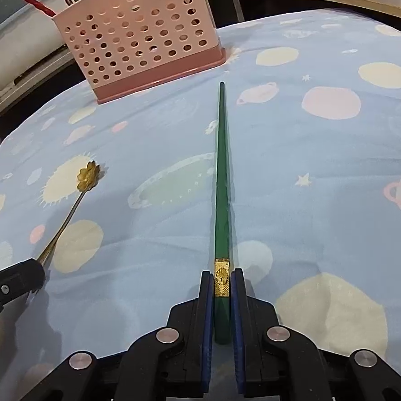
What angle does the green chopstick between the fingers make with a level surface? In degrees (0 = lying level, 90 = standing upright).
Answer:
2 degrees
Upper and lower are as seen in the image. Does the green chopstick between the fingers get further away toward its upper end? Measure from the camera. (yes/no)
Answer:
yes
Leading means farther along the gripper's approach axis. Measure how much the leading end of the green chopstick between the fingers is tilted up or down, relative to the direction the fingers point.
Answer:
33 degrees up
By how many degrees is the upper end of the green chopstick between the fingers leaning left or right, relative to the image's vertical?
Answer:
0 degrees
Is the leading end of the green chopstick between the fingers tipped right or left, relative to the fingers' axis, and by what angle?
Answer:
0 degrees
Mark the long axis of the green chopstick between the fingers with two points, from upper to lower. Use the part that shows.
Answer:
column 222, row 82 and column 222, row 343
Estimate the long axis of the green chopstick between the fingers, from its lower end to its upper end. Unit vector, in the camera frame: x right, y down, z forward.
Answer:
(0.05, -0.72, 0.69)
